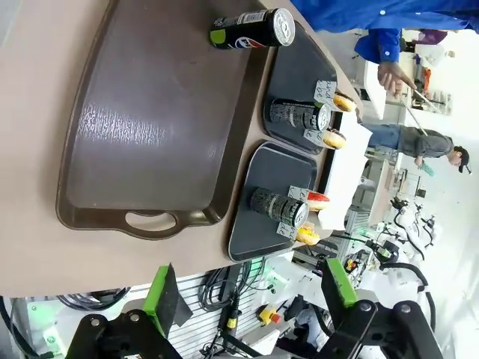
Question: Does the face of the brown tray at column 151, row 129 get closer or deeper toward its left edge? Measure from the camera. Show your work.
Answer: Normal (right, down, forward): [0.75, 0.24, -0.61]
Result: closer

